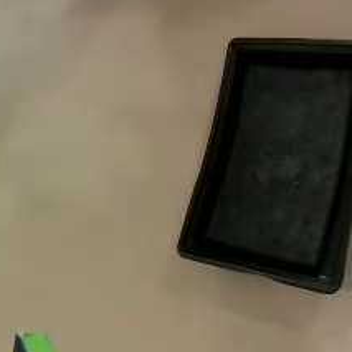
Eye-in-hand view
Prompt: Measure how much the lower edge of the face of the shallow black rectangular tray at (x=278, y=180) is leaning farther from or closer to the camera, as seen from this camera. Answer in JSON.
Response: {"direction": "closer", "degrees": 23}

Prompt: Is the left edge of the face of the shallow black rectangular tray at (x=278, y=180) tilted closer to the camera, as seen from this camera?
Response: Nope.

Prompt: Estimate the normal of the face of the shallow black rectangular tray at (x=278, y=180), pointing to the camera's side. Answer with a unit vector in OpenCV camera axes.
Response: x=-0.38, y=-0.39, z=-0.84

